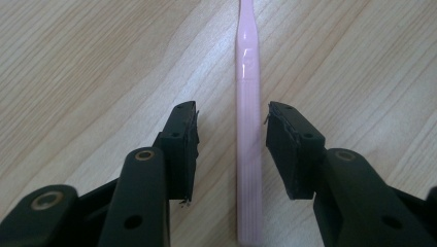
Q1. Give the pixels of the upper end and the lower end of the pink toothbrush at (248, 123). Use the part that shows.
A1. (247, 0) and (249, 245)

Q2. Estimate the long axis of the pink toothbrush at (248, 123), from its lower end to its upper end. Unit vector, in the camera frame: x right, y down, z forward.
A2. (0.00, -1.00, 0.03)

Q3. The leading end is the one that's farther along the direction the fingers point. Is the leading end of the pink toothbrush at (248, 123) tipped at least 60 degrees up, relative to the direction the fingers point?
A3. Yep

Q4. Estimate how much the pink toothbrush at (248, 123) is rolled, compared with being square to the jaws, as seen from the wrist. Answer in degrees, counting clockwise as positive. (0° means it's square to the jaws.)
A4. 0

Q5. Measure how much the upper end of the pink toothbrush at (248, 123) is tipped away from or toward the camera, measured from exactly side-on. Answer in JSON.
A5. {"direction": "away", "degrees": 3}

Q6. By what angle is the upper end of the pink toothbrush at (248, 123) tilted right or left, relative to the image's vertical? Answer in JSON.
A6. {"direction": "none", "degrees": 0}

